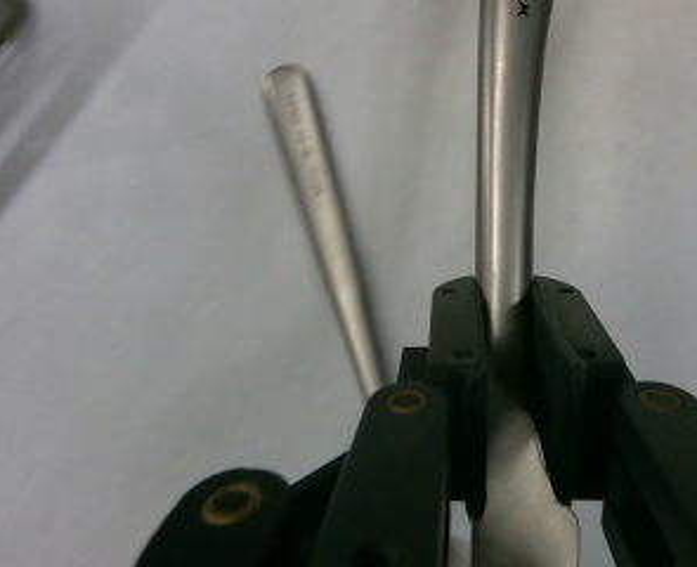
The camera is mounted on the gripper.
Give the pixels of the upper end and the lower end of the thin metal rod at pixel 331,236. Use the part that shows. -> 281,67 and 377,391
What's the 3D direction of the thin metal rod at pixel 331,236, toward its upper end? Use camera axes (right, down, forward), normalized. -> x=-0.28, y=-0.95, z=0.12
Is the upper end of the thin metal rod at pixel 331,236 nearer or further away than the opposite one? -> further away
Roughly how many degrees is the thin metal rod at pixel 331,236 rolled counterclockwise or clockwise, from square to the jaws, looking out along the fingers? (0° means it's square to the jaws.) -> counterclockwise by 18°
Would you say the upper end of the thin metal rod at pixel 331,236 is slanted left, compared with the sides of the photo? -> yep
